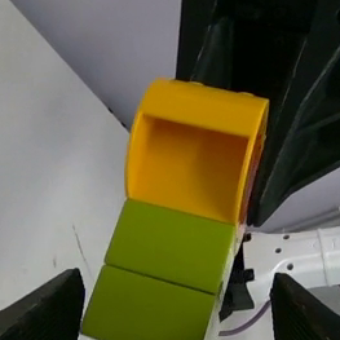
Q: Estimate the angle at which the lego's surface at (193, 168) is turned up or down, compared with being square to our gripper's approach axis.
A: 43° up
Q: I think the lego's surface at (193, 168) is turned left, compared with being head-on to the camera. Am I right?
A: Yes
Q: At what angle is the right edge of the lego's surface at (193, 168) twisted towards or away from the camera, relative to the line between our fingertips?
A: 13° towards
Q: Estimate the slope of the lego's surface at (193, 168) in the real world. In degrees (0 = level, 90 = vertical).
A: 78°
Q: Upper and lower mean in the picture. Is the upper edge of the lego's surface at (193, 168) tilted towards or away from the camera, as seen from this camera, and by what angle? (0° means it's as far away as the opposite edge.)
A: 2° towards
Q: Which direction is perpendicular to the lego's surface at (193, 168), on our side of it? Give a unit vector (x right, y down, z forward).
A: x=-0.28, y=0.03, z=-0.96
